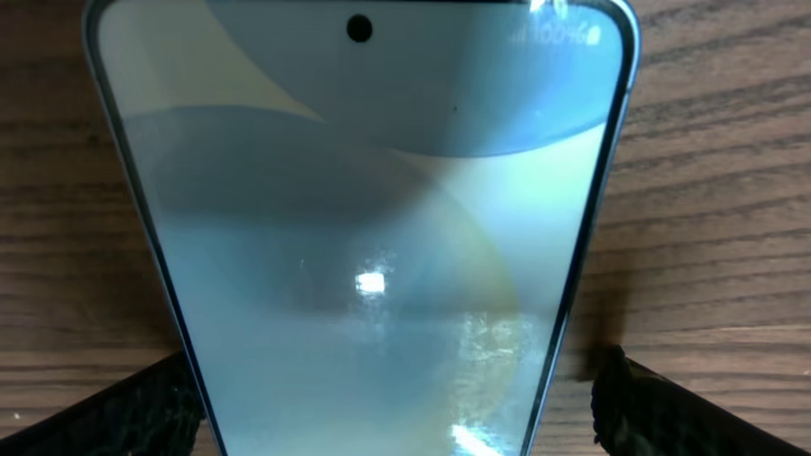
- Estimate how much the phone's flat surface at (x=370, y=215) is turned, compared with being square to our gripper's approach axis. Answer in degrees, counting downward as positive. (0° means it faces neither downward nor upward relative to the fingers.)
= 2
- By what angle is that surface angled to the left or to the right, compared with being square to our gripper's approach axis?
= 0 degrees.
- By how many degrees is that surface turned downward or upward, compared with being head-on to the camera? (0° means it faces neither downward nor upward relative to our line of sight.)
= Downward by 27 degrees.
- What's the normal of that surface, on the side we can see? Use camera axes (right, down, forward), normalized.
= x=0.00, y=0.47, z=-0.88
